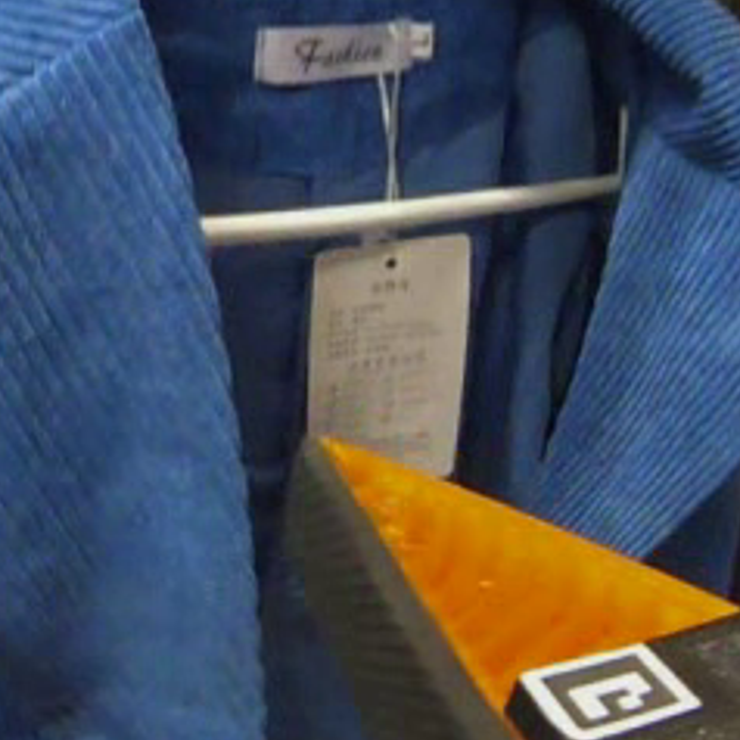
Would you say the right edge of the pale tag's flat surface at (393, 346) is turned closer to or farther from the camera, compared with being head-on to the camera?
farther
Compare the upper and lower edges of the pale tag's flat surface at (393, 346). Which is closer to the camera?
upper
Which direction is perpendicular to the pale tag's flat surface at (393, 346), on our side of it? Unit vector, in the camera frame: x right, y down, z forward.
x=0.30, y=0.43, z=-0.85
